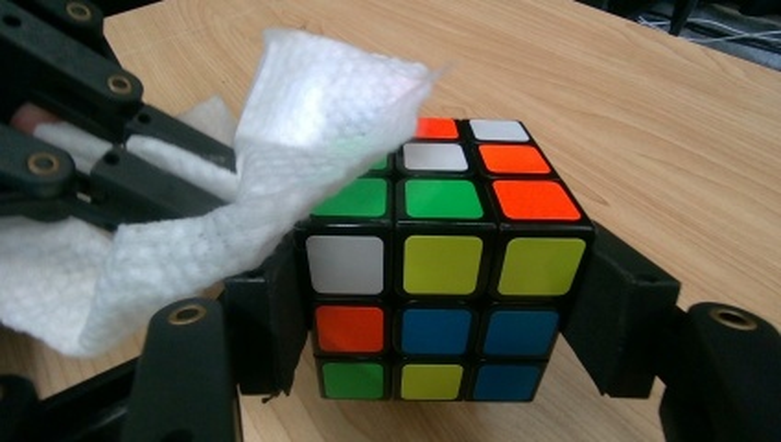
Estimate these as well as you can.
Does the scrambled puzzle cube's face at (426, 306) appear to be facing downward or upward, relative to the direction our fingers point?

Downward.

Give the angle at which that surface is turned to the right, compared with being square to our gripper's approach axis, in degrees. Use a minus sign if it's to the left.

-1

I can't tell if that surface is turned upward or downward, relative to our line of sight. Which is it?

Downward.

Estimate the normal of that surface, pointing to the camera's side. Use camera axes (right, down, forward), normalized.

x=-0.01, y=0.51, z=-0.86

